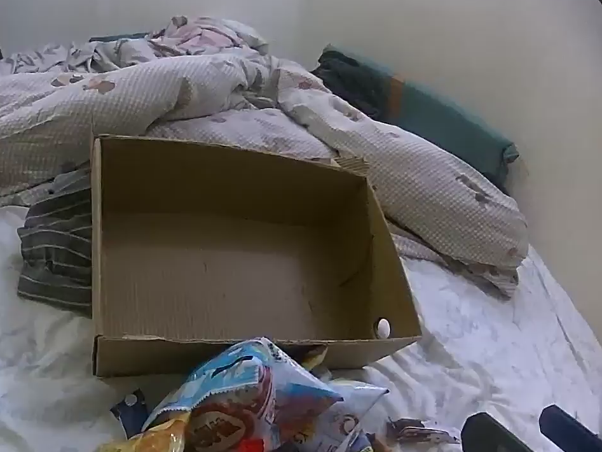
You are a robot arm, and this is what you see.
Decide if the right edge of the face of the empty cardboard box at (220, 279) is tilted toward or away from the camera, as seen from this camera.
away

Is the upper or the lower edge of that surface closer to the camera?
lower

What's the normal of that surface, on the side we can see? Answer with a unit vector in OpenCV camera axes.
(0.46, -0.60, -0.66)

